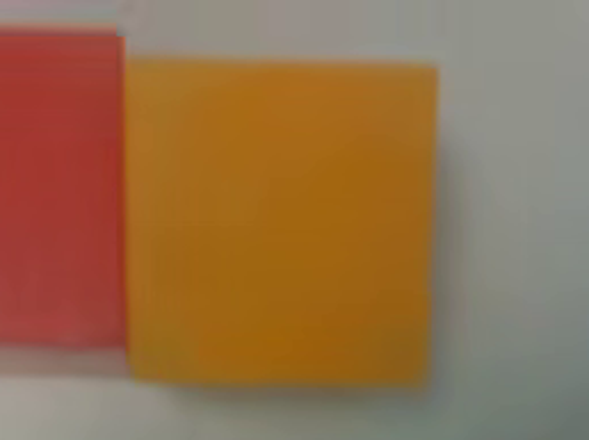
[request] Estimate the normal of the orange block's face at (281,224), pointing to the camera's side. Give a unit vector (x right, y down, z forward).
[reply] (0.11, -0.19, -0.98)
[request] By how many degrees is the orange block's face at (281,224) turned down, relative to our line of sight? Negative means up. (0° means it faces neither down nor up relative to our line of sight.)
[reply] -11
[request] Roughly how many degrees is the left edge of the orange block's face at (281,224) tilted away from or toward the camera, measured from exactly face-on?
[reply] 6 degrees toward
